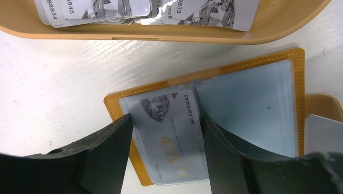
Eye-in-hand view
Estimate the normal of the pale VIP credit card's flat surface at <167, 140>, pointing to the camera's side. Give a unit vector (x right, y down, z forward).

x=-0.13, y=0.37, z=-0.92

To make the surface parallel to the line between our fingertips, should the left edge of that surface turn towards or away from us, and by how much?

turn it towards us by 6 degrees

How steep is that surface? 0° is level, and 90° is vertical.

3 degrees

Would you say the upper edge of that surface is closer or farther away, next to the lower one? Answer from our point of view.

closer

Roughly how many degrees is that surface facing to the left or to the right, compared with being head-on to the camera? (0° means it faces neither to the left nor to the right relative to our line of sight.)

to the left by 10 degrees

